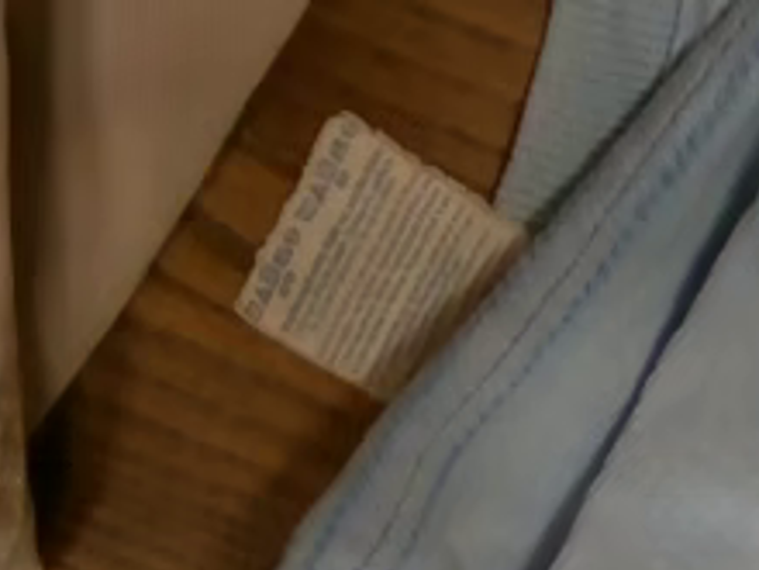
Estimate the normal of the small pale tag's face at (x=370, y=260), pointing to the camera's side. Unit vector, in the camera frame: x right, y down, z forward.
(-0.11, 0.05, -0.99)
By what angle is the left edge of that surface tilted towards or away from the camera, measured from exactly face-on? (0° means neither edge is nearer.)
7° away
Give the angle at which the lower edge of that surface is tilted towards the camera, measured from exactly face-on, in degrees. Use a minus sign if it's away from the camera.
-2
